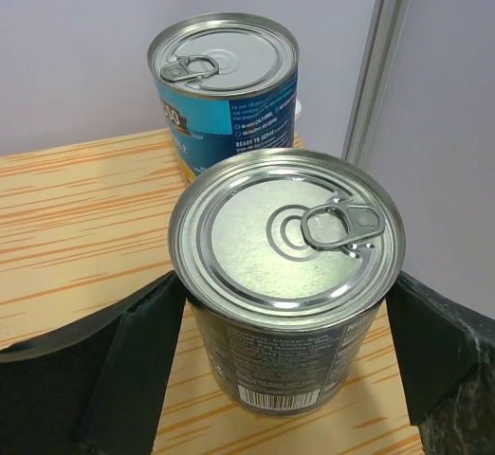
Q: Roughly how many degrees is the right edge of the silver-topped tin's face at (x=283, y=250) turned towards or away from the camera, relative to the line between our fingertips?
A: Away from the camera by 2°.
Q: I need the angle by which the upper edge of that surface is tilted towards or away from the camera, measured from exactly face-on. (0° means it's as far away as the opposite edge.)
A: Away from the camera by 35°.
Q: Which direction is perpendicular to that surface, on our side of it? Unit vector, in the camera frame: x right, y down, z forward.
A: [-0.06, -0.62, -0.78]
